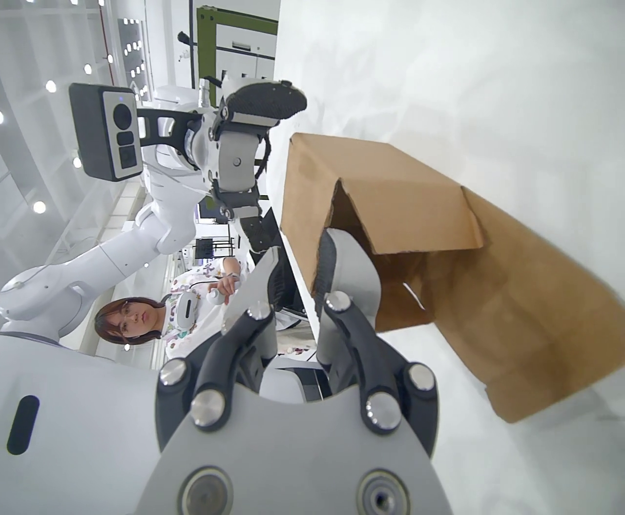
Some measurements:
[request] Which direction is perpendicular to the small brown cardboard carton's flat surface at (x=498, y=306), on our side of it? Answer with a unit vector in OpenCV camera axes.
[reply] [-0.94, 0.08, -0.34]
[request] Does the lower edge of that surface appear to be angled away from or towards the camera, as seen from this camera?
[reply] Away.
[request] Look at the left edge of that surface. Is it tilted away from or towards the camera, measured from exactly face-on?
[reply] Away.
